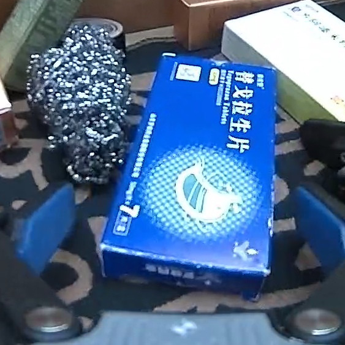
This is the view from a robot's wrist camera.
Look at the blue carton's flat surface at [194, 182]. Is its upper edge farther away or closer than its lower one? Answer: Farther away
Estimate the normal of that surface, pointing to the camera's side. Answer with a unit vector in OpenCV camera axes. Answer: (0.02, -0.55, -0.83)
